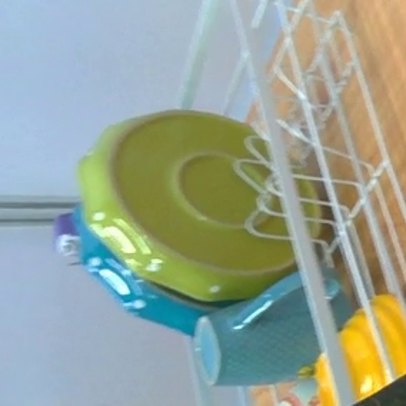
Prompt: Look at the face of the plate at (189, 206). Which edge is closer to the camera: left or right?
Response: left

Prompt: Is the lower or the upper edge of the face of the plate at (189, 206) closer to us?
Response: lower

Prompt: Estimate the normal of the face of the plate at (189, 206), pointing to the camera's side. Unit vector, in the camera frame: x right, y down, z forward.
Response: x=0.32, y=-0.57, z=-0.76

